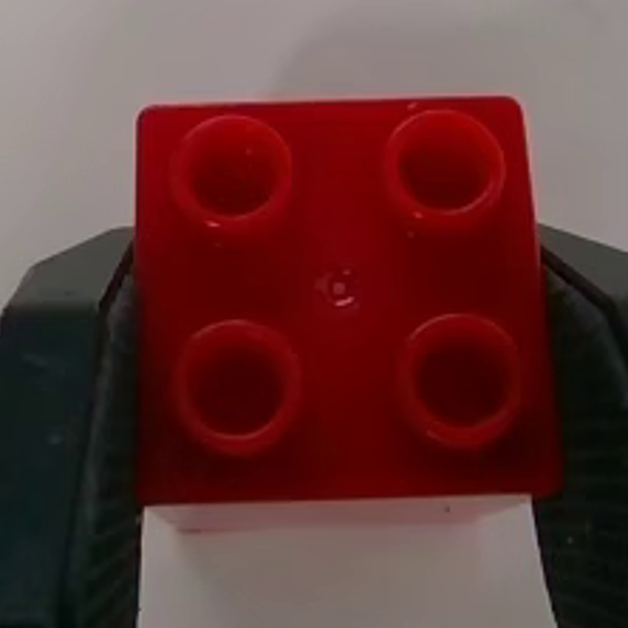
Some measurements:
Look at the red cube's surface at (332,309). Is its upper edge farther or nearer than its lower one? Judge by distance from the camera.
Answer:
farther
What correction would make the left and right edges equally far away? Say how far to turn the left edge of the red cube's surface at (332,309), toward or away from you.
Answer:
turn it 1 degree away from me
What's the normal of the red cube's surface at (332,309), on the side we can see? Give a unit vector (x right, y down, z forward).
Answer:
x=-0.01, y=-0.14, z=-0.99
